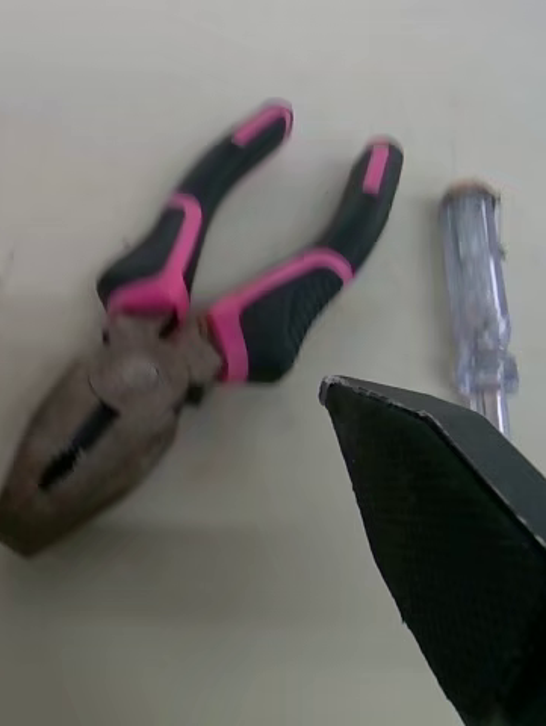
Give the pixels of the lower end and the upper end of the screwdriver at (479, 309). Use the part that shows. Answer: (489, 436) and (469, 181)
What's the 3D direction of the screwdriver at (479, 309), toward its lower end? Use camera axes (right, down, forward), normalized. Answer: (-0.12, 0.79, -0.60)
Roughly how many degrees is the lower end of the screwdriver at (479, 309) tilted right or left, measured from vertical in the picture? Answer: right by 5°
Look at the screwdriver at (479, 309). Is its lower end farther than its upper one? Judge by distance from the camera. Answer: no
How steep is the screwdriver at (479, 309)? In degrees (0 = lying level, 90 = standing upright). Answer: 3°
